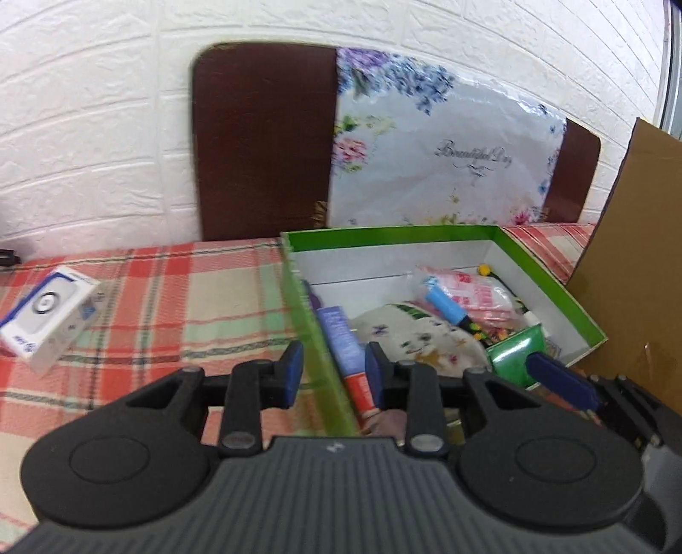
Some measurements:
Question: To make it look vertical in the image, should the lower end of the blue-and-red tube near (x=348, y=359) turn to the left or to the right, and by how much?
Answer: turn it left by 20°

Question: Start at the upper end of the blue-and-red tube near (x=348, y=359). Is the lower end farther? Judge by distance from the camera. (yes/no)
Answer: no

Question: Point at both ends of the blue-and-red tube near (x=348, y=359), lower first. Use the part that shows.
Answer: (x=369, y=413) and (x=329, y=304)

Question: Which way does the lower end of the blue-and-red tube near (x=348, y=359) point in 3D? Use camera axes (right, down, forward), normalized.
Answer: (0.28, 0.64, -0.71)

